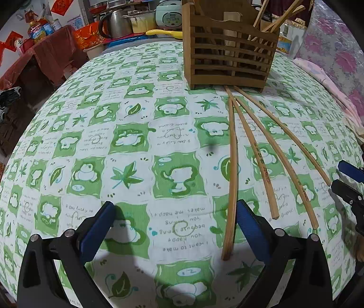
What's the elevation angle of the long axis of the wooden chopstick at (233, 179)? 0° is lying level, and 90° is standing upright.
0 deg
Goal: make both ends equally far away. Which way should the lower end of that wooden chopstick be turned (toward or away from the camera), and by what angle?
turn it away from the camera by 38 deg
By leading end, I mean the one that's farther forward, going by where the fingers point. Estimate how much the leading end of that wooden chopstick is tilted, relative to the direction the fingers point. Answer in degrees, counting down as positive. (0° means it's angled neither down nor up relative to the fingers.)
-43
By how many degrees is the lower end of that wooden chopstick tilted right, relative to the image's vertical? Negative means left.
-2
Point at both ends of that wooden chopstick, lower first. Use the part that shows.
(225, 260) and (229, 98)
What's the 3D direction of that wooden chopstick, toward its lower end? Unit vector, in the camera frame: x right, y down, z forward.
x=-0.19, y=0.80, z=-0.57
